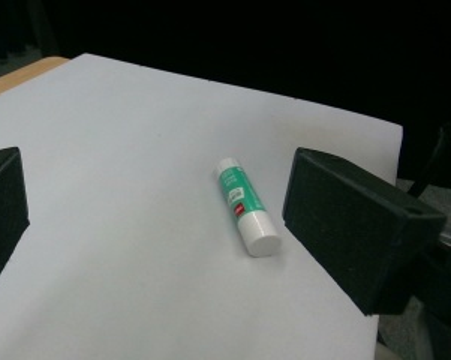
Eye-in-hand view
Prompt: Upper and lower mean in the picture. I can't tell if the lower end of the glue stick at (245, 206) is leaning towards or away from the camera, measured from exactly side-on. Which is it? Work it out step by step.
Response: Ends: lower (270, 255); upper (222, 160)
Axis, upper to lower (right, down, forward): (0.30, 0.64, -0.71)
Result: Towards the camera.

